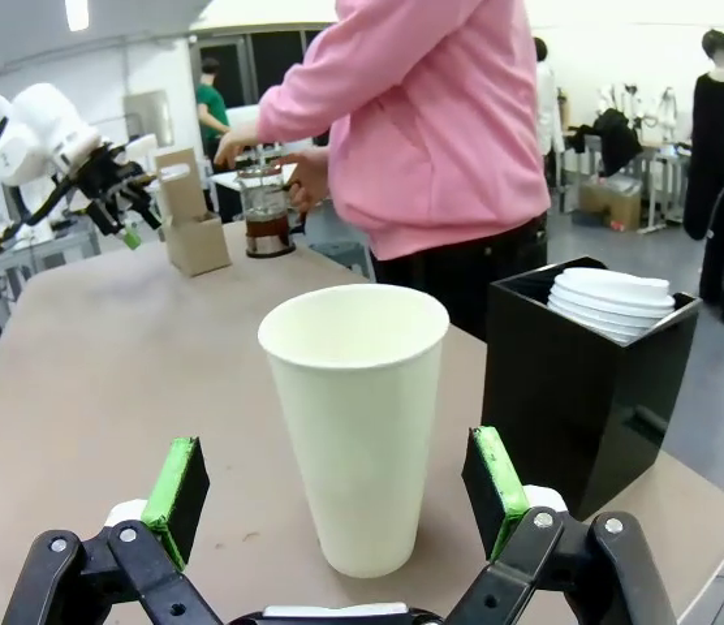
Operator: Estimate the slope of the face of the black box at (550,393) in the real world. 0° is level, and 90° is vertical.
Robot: 90°.
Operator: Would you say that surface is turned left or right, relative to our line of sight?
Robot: Left.
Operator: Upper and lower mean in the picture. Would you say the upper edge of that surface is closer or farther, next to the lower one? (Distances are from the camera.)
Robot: Closer.
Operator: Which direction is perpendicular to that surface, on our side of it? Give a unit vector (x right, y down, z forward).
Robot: (-0.88, 0.25, -0.40)
